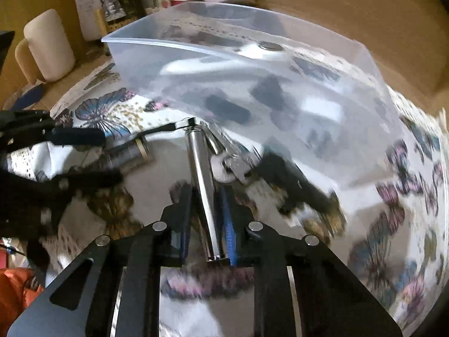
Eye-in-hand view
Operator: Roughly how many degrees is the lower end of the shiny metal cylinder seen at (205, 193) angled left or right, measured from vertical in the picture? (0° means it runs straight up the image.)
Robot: right by 8°
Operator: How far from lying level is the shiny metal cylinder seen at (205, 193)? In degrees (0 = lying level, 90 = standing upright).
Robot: 0°
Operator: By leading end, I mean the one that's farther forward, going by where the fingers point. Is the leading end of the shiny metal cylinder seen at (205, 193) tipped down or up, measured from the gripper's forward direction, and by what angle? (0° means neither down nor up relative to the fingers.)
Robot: up by 41°
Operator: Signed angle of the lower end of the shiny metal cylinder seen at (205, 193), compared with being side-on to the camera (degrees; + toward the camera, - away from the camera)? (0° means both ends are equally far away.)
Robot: 23
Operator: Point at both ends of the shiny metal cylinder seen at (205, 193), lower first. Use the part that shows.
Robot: (215, 260) and (196, 125)
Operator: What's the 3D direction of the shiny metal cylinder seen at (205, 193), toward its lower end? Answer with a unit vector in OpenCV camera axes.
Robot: x=0.18, y=0.88, z=-0.45
